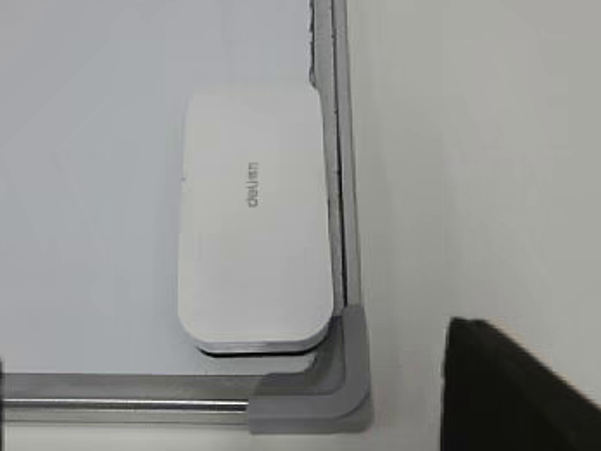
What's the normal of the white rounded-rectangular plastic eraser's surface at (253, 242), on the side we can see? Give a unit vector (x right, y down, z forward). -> [-0.01, -0.57, -0.82]
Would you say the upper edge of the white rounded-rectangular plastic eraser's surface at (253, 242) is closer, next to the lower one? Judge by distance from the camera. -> No.
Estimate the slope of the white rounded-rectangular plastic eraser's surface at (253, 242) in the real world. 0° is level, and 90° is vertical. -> 4 degrees.
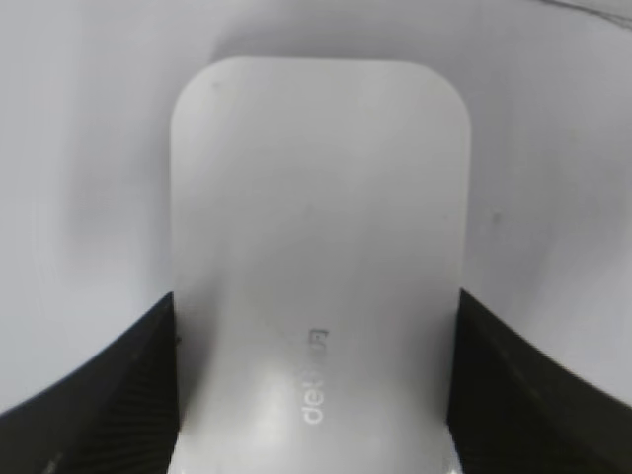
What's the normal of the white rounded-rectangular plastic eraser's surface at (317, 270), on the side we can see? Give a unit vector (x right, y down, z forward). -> [-0.01, 0.18, -0.98]
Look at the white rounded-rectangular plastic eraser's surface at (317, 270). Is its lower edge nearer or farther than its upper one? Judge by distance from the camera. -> Farther.
